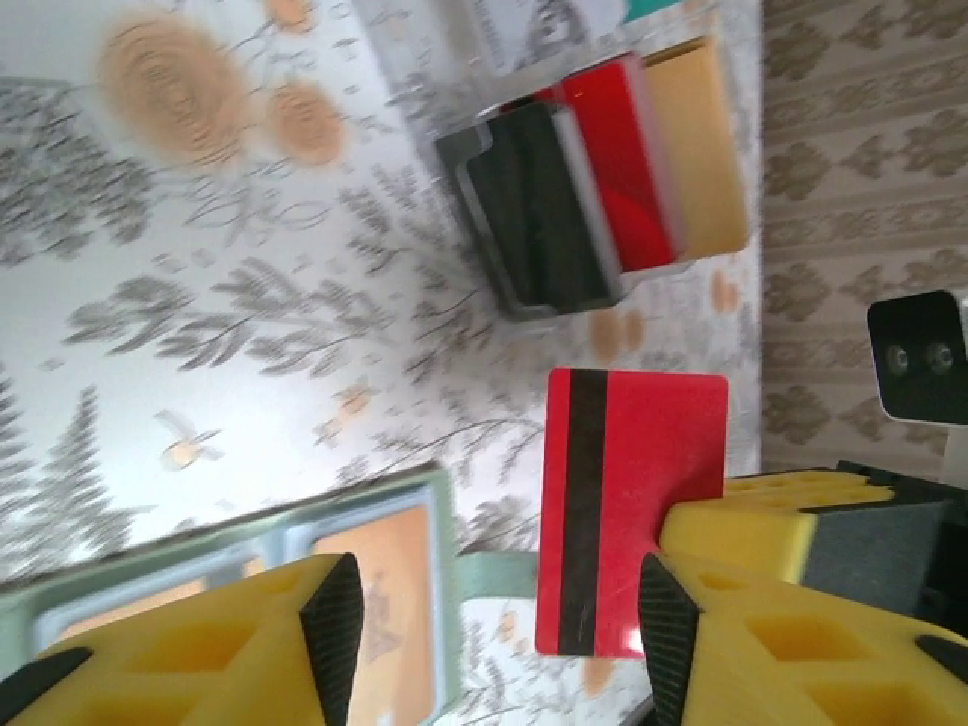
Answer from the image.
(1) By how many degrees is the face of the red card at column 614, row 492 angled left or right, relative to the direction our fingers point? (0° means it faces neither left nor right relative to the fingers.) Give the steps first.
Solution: Normal (right, down, forward): [-0.02, -0.02, -1.00]
Fingers: [0.01, -0.43, 0.90]
Result: 0 degrees.
